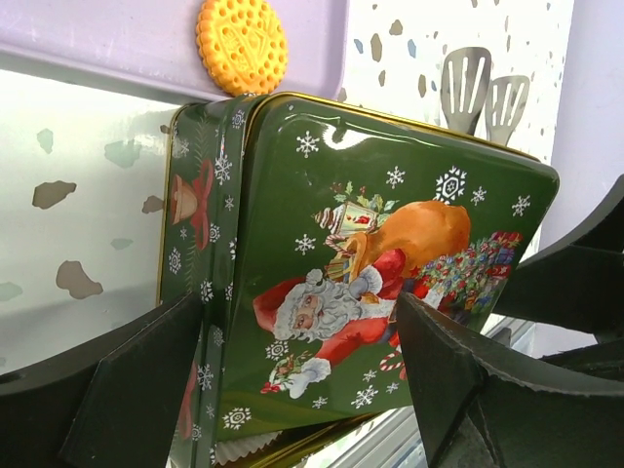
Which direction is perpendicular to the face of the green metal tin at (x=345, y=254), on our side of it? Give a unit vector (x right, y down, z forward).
x=0.38, y=0.44, z=-0.82
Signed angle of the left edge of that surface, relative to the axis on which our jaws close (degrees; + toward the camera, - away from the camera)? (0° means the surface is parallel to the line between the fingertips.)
22
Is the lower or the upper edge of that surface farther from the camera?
Lower
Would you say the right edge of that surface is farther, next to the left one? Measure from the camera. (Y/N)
Y
